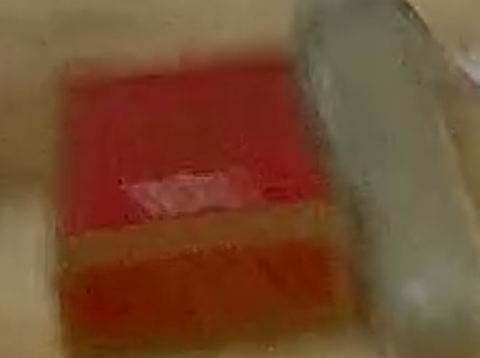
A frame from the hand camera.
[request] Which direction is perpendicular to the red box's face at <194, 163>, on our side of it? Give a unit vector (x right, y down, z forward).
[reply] [-0.11, -0.89, -0.45]
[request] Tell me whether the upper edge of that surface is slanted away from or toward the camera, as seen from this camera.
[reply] Away from the camera.
